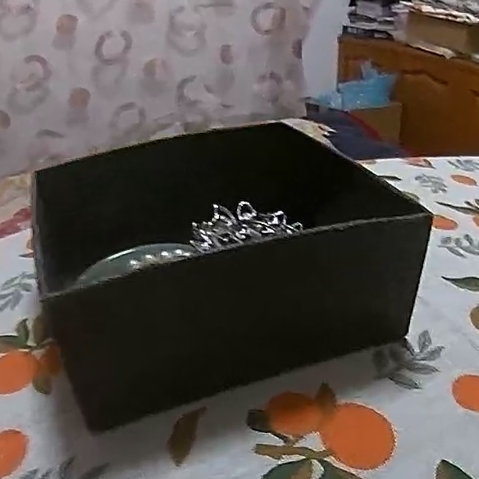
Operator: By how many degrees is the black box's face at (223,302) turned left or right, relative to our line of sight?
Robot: Right by 24 deg.
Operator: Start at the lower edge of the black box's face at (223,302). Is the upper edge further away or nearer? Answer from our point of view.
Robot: Nearer.
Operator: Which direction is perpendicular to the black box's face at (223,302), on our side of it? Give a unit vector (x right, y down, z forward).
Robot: (0.36, 0.44, -0.82)
